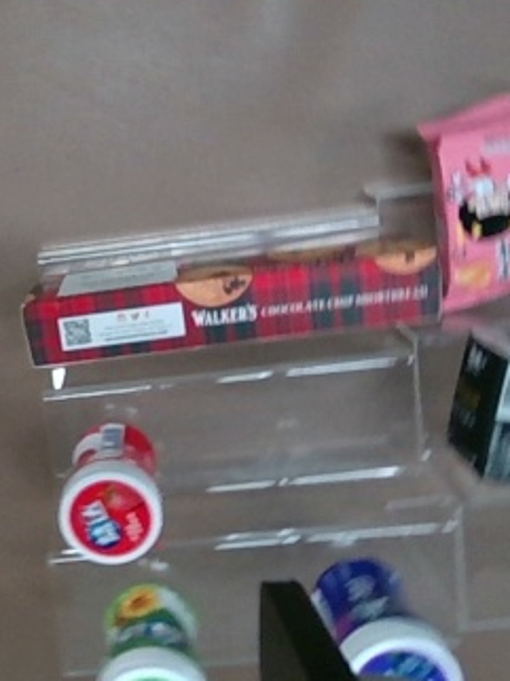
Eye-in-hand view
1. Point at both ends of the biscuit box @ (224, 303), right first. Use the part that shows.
(440, 276) and (25, 328)
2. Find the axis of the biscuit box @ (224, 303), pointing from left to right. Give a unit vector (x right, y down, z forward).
(0.99, -0.13, 0.09)
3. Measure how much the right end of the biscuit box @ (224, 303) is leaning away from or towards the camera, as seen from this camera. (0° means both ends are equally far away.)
away by 4°
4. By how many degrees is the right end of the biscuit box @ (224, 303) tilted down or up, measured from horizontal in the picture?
up by 7°
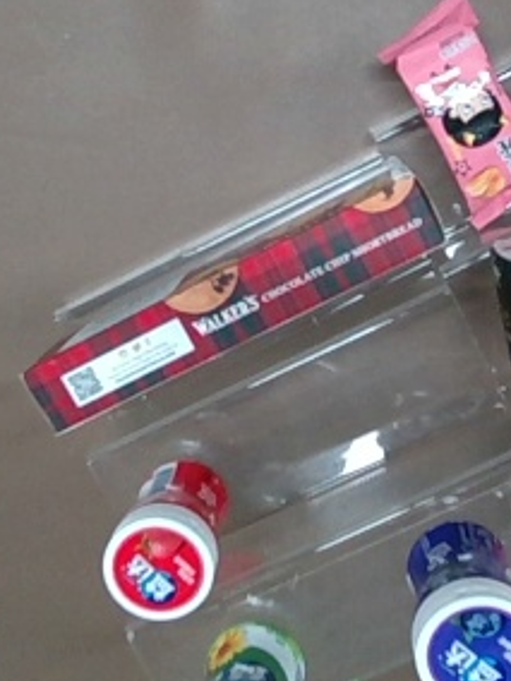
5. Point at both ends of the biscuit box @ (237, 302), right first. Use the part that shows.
(429, 205) and (37, 403)
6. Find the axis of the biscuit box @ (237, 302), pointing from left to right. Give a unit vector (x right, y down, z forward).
(0.88, -0.44, -0.17)
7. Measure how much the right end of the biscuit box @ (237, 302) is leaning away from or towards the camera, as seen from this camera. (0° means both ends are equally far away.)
towards by 10°
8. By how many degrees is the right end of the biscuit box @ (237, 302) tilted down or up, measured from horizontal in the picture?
up by 27°
